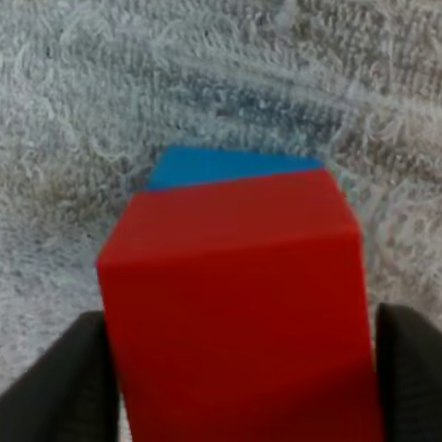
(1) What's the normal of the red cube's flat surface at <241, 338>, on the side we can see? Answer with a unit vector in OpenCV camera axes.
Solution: (0.07, 0.26, -0.96)
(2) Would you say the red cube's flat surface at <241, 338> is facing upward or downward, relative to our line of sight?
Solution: down
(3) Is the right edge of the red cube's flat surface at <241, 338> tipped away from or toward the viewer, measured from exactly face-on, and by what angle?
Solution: away by 6 deg
